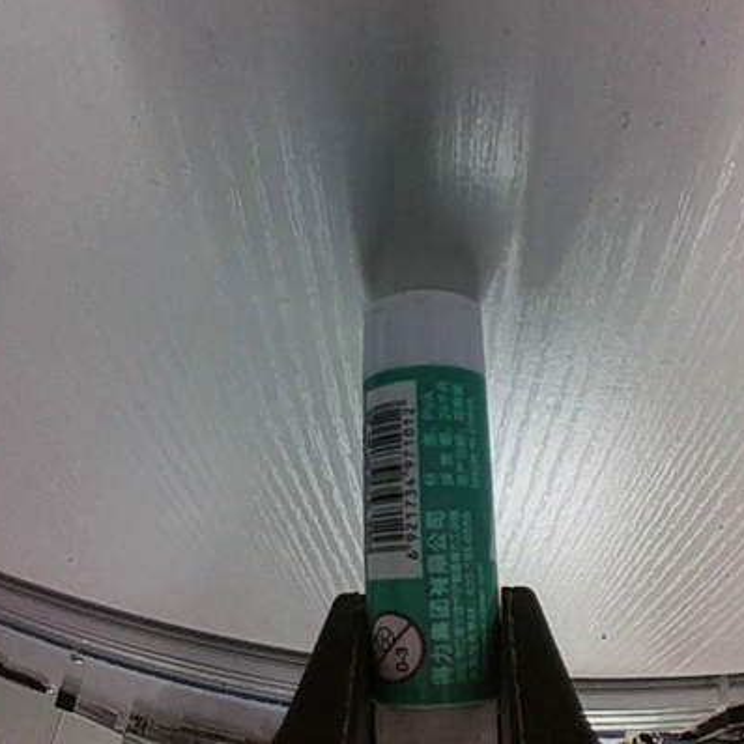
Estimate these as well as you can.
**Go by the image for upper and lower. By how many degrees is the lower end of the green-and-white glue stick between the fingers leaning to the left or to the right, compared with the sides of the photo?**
To the right by 1 degree.

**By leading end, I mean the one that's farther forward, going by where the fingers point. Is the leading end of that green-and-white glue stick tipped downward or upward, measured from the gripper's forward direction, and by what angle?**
Upward by 41 degrees.

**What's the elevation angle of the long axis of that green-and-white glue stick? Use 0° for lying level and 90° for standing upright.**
65 degrees.

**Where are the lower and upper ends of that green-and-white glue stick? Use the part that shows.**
(435, 707) and (426, 291)

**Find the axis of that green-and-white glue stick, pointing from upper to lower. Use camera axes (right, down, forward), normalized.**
(-0.01, 0.96, -0.28)

